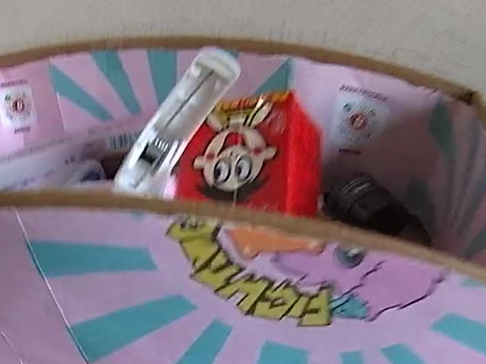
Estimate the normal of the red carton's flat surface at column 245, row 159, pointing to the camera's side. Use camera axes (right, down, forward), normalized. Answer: x=-0.35, y=-0.42, z=-0.84
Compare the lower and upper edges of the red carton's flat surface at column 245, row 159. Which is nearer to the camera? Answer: The lower edge.
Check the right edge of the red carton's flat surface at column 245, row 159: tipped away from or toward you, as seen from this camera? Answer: Toward me.
